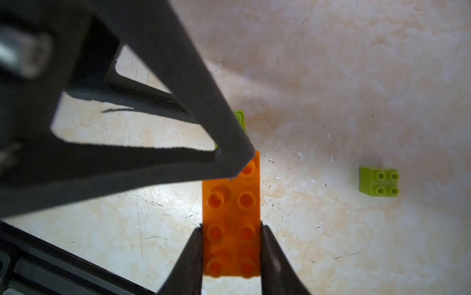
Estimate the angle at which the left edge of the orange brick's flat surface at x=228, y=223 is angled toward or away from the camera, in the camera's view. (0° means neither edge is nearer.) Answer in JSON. {"direction": "none", "degrees": 0}
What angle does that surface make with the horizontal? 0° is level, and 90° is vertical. 5 degrees
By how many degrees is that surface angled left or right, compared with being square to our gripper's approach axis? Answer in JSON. {"direction": "right", "degrees": 1}
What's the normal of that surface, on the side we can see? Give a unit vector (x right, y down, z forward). [0.05, -0.06, -1.00]
